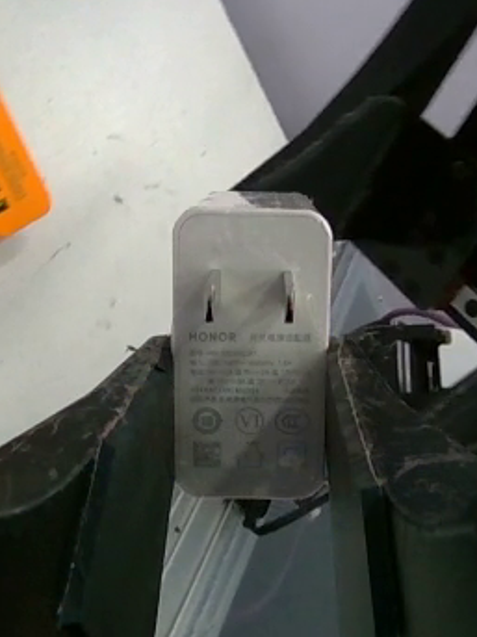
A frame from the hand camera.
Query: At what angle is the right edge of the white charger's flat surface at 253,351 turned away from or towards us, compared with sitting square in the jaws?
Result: 3° away
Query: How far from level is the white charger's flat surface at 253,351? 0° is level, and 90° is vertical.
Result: 60°
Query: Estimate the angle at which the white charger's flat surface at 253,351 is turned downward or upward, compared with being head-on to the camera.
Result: 10° down
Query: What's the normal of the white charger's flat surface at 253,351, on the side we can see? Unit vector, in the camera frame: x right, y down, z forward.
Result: [-0.01, 0.13, -0.99]
